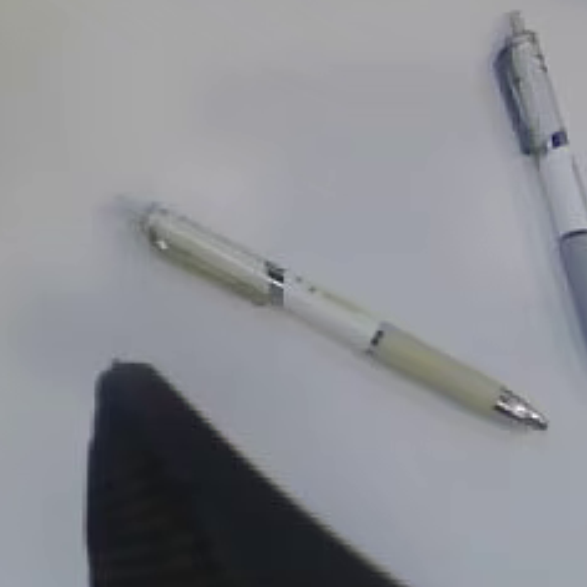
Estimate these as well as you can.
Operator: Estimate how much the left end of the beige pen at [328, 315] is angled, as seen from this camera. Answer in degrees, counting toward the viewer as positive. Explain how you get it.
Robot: Ends: left [137, 218]; right [546, 425]
Axis, right to left (right, down, forward): (-0.89, -0.46, 0.06)
Result: -2
